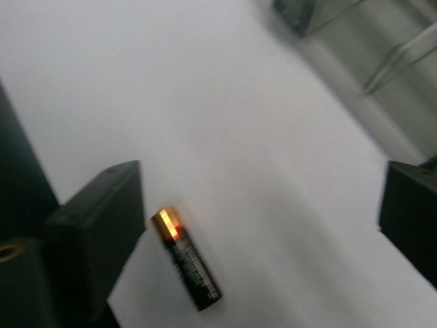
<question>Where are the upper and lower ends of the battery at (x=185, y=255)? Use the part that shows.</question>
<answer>(x=161, y=209) and (x=210, y=305)</answer>
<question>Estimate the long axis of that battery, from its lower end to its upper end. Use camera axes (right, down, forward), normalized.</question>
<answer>x=-0.49, y=-0.84, z=0.25</answer>
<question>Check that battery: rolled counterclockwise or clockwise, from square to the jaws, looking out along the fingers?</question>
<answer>CCW</answer>
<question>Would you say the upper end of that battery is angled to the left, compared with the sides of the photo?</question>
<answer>yep</answer>
